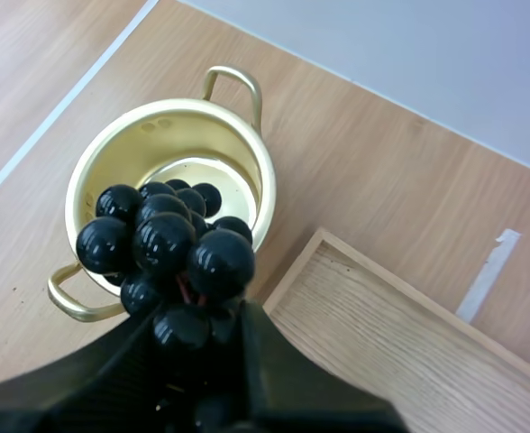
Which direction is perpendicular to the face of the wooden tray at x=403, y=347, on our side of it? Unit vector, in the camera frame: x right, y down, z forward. (-0.11, -0.28, -0.95)
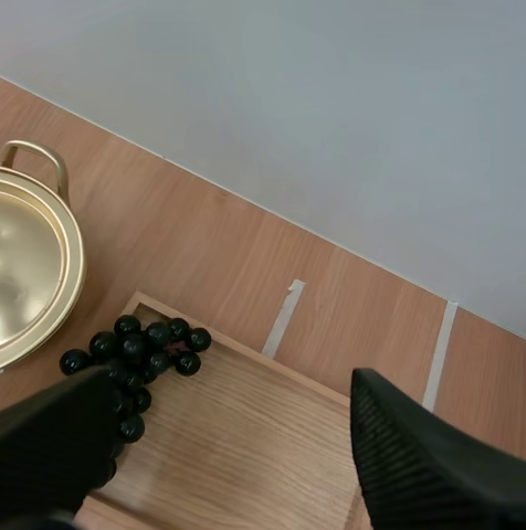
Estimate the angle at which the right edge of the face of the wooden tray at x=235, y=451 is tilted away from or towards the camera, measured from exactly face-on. 7° away from the camera
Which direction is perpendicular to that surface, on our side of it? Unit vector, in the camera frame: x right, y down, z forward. (0.18, -0.39, -0.90)
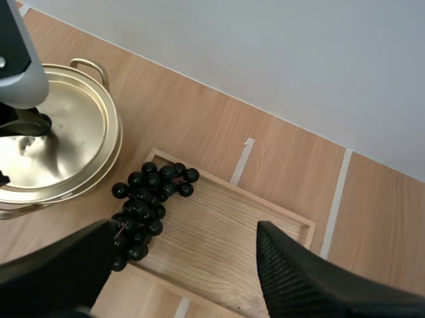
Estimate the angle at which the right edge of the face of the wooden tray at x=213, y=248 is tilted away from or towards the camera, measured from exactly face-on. 7° away from the camera
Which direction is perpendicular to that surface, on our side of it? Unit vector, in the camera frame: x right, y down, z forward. (0.12, -0.31, -0.94)
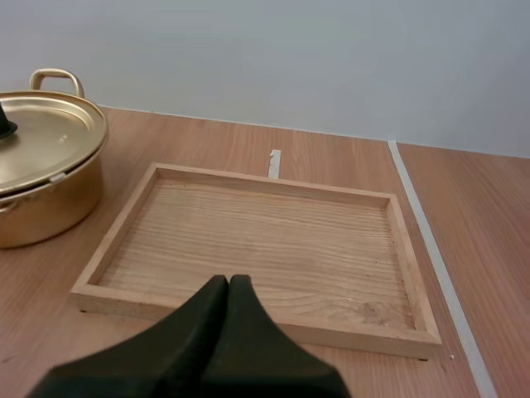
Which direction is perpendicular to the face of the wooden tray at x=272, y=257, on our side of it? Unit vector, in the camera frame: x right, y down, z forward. (0.08, -0.74, -0.67)
